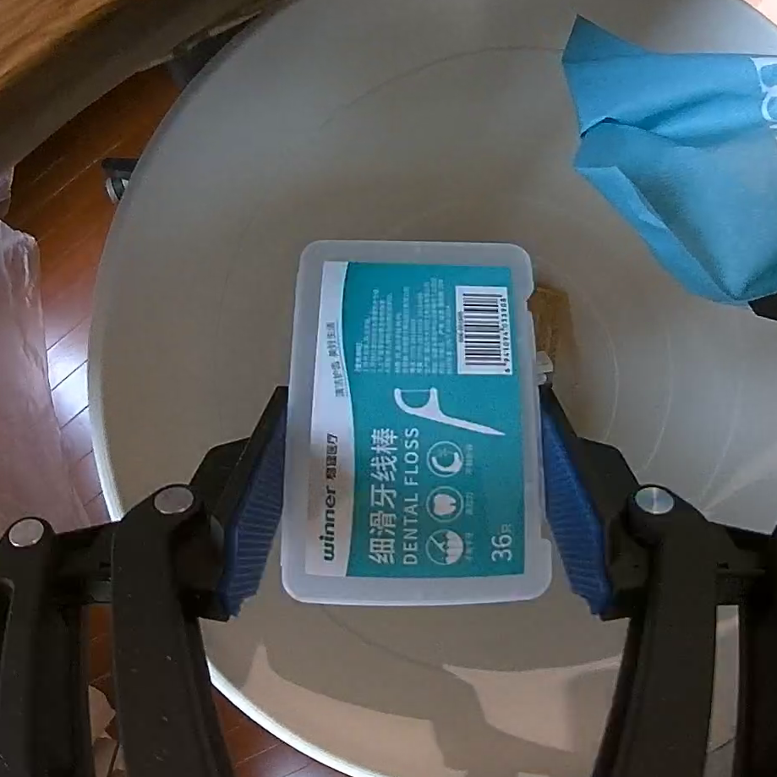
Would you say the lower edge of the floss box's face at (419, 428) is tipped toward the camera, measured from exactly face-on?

Yes.

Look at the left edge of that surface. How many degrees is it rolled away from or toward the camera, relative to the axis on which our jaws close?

Toward the camera by 3 deg.

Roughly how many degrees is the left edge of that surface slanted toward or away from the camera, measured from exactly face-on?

Toward the camera by 5 deg.

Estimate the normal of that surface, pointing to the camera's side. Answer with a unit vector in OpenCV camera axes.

(0.04, -0.32, -0.95)

